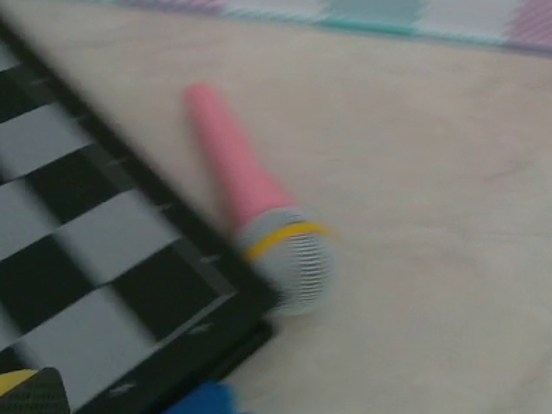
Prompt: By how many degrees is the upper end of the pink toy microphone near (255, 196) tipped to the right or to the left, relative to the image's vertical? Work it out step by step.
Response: Ends: upper (192, 85); lower (317, 304)
Result: 30° left

